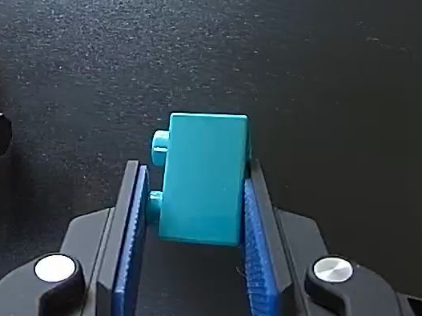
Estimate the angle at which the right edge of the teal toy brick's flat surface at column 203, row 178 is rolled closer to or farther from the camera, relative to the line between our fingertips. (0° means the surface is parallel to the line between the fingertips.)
Closer by 10 degrees.
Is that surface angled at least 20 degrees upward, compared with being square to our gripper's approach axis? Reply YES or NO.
YES
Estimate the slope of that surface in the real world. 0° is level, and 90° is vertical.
6 degrees.
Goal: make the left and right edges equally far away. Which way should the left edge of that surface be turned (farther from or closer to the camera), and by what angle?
Turn it closer to the camera by 8 degrees.
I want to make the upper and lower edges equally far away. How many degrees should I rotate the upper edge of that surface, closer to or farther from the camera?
Turn it closer to the camera by 8 degrees.
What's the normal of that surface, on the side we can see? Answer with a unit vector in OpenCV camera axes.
x=-0.12, y=-0.17, z=-0.98
